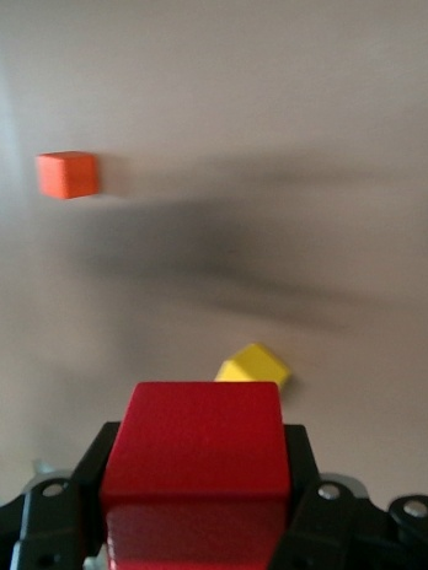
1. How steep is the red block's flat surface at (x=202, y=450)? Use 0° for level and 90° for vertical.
88°
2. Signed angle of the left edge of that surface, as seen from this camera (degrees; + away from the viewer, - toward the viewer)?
3
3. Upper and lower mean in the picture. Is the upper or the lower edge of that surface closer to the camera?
the lower edge
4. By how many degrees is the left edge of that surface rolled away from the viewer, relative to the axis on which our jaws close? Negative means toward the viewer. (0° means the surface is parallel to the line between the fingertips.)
0
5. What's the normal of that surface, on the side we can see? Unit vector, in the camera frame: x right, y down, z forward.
(-0.02, -0.92, -0.40)
